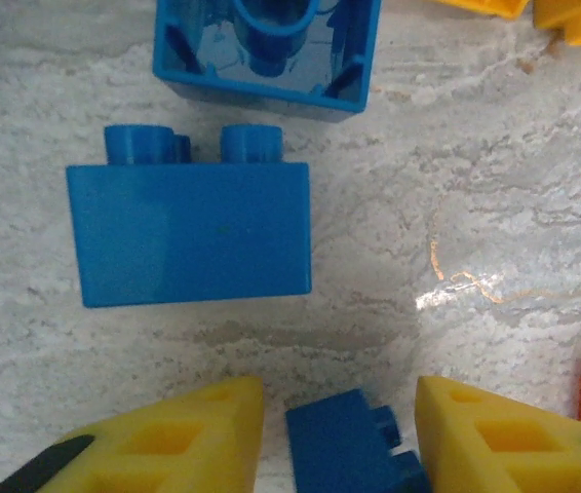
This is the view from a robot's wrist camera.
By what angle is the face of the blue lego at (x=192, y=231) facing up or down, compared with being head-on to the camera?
Down by 10 deg.
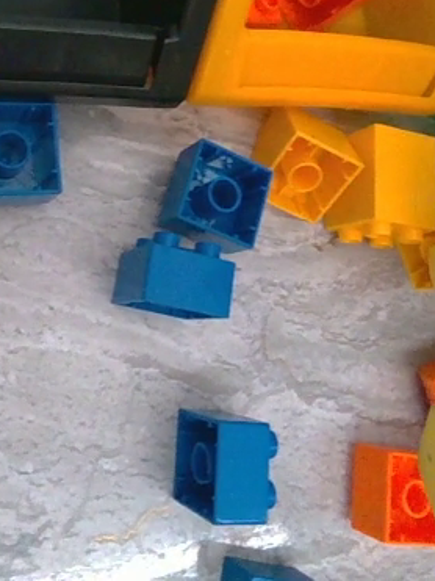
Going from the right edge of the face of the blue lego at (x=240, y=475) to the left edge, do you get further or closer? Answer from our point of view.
Closer.
